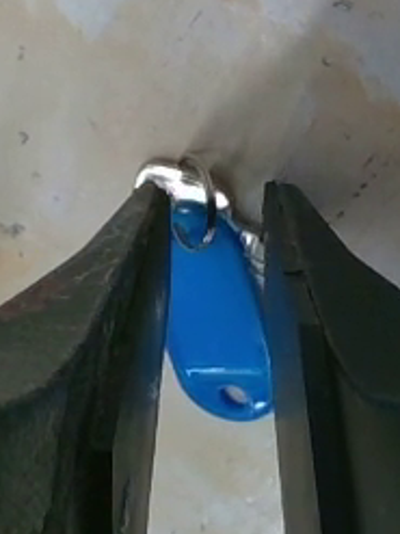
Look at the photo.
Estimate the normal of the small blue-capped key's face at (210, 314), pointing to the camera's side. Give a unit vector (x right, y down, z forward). (-0.37, 0.52, -0.77)
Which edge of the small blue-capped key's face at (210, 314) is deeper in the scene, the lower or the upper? Lower
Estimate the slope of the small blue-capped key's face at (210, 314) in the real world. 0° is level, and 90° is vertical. 1°
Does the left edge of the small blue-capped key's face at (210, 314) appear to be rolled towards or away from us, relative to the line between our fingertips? Away
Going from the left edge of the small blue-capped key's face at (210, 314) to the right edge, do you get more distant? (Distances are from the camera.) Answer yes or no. No
